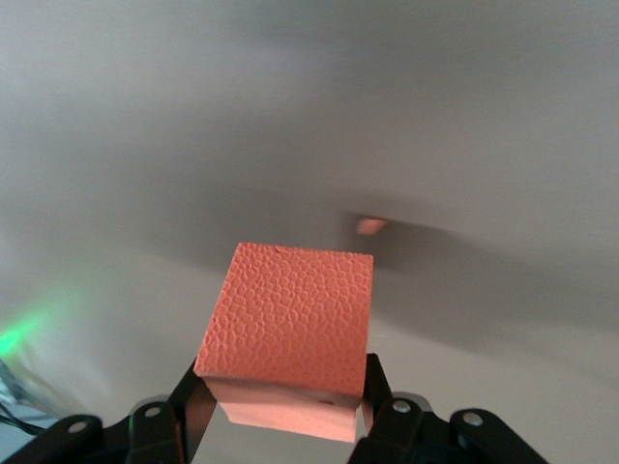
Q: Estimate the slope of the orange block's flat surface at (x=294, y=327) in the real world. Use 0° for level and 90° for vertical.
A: 77 degrees
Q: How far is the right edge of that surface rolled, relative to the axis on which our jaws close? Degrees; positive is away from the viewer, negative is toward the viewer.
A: -3
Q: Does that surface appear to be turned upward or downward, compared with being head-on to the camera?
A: Upward
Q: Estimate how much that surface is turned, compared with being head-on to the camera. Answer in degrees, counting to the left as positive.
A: 6
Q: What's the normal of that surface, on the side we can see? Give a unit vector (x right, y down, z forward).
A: (-0.06, -0.66, -0.75)
